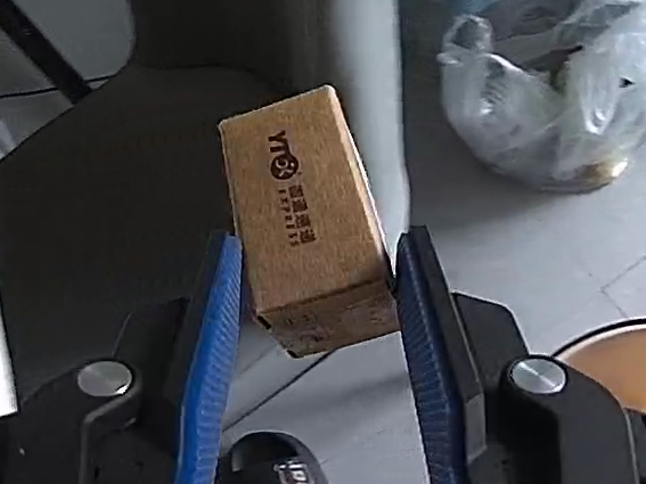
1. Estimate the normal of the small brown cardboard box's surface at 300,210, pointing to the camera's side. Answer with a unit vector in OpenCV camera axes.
[-0.24, -0.31, -0.92]
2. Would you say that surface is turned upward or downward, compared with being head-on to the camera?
Upward.
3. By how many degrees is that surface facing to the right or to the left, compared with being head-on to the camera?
To the left by 16°.
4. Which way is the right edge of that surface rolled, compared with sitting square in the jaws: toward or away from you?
Toward me.
